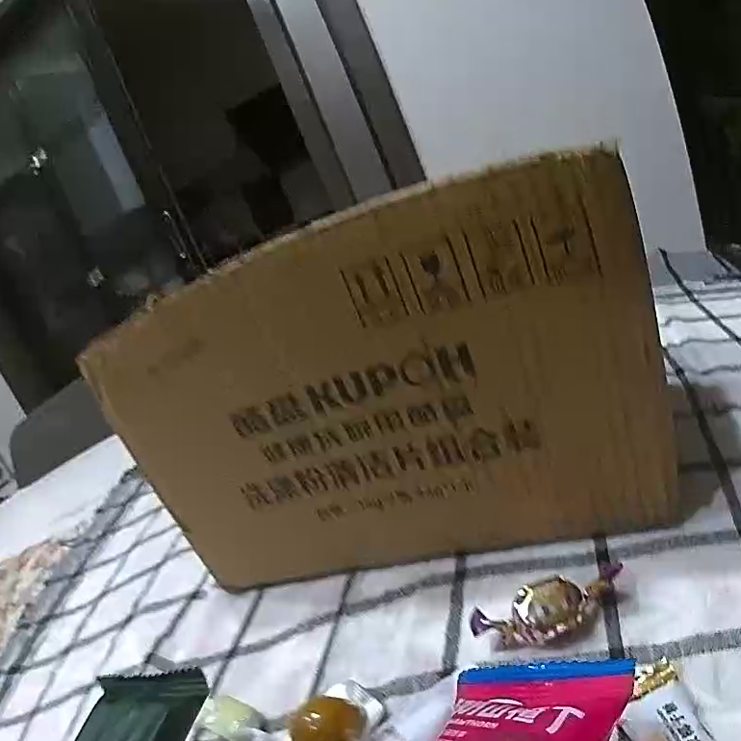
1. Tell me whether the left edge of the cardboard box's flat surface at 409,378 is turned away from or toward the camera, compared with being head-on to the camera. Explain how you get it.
Normal (right, down, forward): x=-0.27, y=0.41, z=-0.87
Result: Away.
